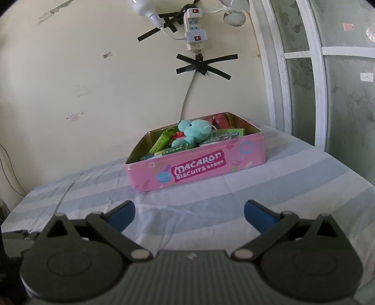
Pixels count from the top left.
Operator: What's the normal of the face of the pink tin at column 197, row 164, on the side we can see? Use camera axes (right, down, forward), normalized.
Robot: [0.04, 0.35, -0.93]
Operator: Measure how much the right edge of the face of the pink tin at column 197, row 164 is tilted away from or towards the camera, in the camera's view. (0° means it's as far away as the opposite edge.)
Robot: away from the camera by 6 degrees
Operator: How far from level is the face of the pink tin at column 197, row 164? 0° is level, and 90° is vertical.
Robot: 88 degrees
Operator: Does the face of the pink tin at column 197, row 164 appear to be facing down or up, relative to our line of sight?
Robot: down
